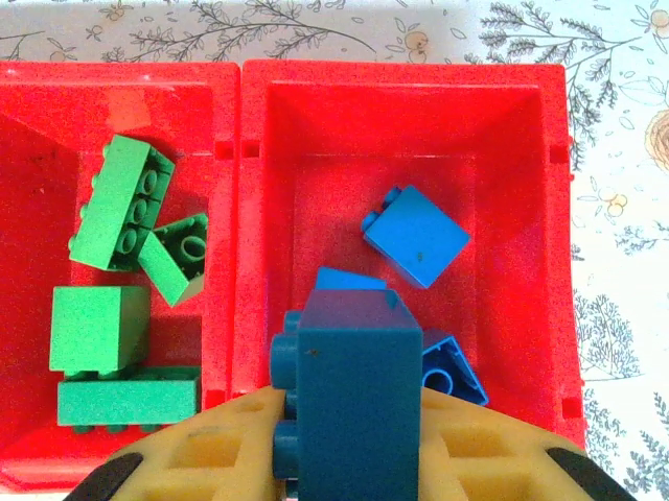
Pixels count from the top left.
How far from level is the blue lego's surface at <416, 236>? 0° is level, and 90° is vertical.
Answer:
2 degrees.
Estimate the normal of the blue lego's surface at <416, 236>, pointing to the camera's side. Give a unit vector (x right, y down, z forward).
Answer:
[-0.03, -0.10, -0.99]
